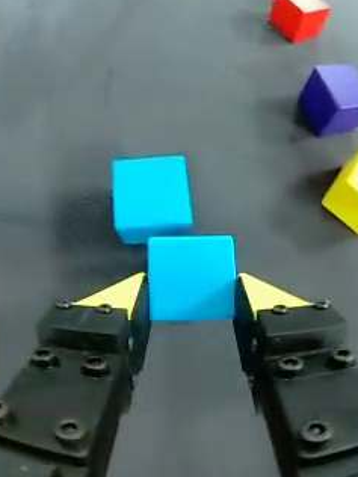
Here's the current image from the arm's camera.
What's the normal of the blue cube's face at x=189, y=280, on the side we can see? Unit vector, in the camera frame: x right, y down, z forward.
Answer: (0.04, -0.12, -0.99)
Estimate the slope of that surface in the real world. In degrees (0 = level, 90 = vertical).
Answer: 5 degrees
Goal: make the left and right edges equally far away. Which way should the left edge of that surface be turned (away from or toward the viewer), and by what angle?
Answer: turn it away from the viewer by 4 degrees
